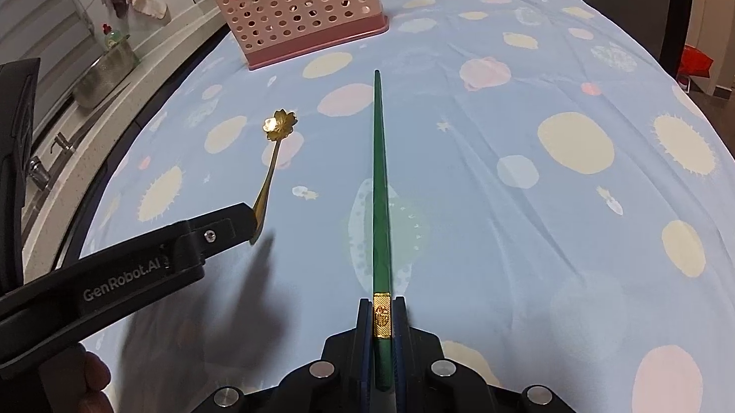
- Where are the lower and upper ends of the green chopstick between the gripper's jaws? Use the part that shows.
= (384, 391) and (377, 70)
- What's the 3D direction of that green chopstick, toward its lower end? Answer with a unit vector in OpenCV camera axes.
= (-0.01, 0.76, -0.65)
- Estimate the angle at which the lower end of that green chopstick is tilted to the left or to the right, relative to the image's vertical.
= right by 1°
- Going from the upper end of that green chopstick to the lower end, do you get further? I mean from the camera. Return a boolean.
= false
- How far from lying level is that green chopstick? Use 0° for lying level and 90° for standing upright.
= 4°
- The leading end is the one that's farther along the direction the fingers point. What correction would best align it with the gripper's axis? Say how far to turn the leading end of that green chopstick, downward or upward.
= turn it down by 39°
